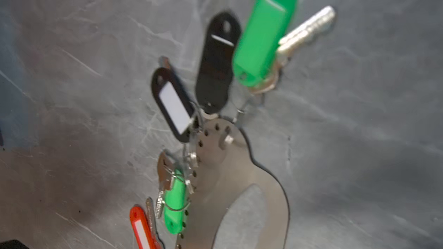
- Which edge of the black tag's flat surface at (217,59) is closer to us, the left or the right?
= right
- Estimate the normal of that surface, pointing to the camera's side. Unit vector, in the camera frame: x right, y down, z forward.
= [-0.63, -0.06, -0.77]
